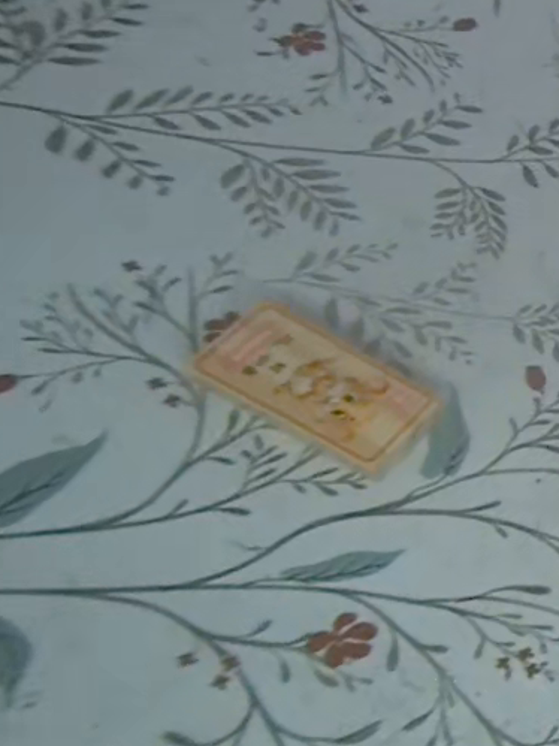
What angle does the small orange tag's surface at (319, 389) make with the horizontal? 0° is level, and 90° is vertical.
1 degree
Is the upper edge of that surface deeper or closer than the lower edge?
deeper
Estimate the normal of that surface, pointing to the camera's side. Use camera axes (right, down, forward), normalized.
(-0.14, -0.39, -0.91)
